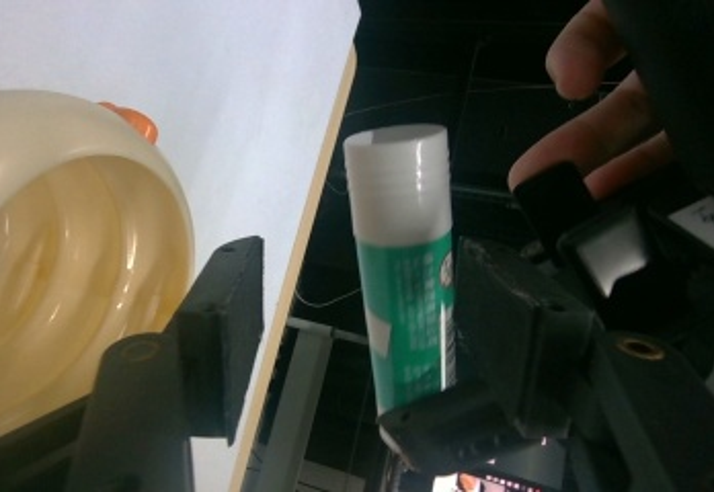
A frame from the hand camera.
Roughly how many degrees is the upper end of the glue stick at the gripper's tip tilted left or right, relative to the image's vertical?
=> Left by 5°
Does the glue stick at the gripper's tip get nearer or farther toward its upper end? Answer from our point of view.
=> Nearer
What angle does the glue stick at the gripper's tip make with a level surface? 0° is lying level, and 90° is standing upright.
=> 12°
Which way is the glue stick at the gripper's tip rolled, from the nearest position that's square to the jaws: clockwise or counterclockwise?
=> Counterclockwise
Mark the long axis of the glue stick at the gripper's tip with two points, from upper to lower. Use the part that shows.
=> x=395, y=126 and x=419, y=412
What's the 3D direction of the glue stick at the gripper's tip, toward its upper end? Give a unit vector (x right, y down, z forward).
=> [-0.11, -0.95, -0.29]
